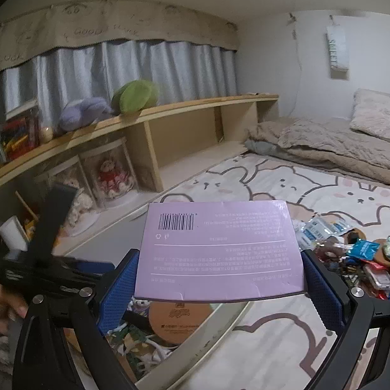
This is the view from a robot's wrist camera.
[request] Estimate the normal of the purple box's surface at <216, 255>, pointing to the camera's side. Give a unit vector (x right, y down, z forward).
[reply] [-0.10, -0.64, -0.76]
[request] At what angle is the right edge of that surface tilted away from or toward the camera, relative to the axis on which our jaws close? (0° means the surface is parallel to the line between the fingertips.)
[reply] 0 degrees
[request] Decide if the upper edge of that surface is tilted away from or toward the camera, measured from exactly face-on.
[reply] Away from the camera
